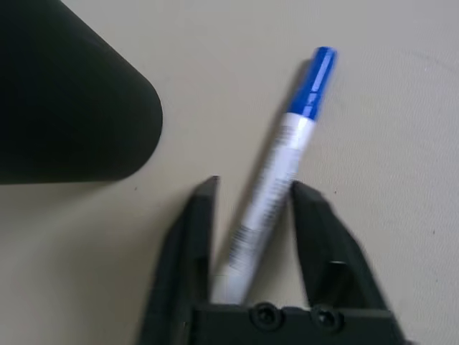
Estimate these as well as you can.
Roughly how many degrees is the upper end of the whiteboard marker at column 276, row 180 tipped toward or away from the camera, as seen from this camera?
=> toward the camera by 3 degrees
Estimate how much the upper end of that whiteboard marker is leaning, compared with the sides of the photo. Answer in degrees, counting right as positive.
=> 23
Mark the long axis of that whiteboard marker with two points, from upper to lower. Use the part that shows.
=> column 330, row 48 and column 222, row 307
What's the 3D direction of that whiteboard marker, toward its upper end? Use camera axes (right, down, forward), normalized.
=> x=0.37, y=-0.92, z=-0.08
